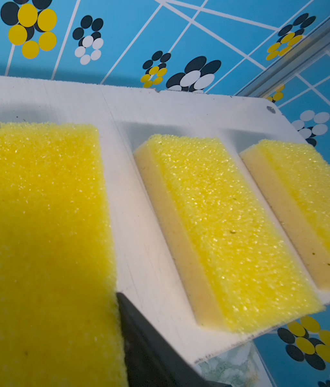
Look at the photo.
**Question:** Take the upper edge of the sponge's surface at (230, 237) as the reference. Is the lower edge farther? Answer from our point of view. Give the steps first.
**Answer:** Normal (right, down, forward): [0.64, -0.43, -0.64]
Result: Nope.

